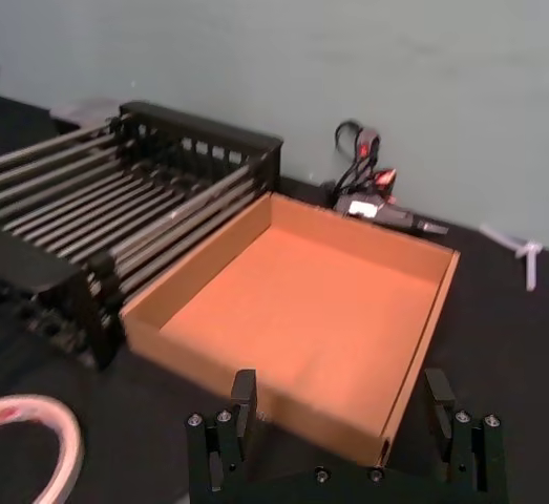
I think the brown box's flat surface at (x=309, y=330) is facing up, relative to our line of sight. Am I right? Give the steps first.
Normal (right, down, forward): (0.00, -0.80, -0.60)
Result: Yes.
